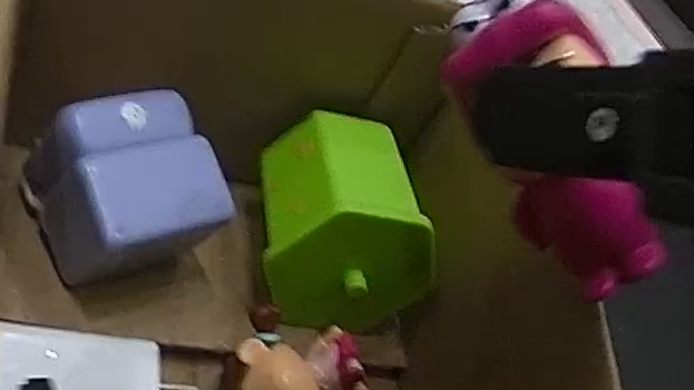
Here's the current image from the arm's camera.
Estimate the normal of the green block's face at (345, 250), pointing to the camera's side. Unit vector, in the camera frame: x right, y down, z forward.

x=0.21, y=0.61, z=-0.76

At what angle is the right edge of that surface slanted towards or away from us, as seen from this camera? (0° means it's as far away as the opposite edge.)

15° away

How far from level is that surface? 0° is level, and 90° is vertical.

76°

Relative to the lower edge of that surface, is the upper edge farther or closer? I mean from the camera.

closer

